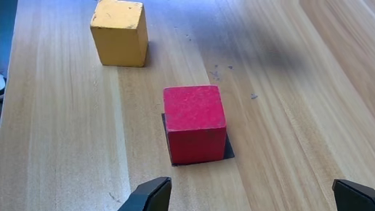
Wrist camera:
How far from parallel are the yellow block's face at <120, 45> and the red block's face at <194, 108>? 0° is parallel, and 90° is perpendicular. 89 degrees
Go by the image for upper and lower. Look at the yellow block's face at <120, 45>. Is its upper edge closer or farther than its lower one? Closer
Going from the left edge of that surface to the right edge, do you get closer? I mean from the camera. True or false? True
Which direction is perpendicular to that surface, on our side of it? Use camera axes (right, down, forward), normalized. (-0.07, 0.71, -0.70)
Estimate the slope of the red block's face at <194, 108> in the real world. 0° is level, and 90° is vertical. 1 degree
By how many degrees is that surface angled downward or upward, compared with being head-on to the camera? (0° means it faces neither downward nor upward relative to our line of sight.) 43 degrees up
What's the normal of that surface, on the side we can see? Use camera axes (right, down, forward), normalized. (-0.05, -0.69, -0.73)
